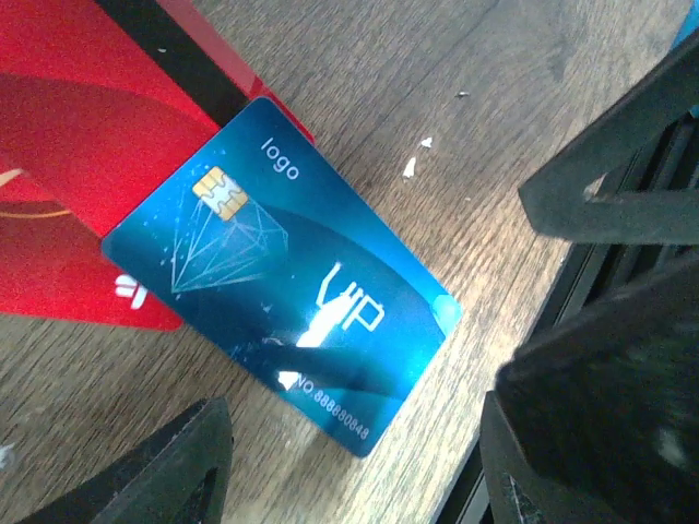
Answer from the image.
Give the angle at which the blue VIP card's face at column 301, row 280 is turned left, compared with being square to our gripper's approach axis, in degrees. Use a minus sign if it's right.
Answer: -29
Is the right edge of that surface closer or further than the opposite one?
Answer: Further.
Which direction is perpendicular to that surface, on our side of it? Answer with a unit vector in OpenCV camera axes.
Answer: x=0.43, y=-0.04, z=-0.90
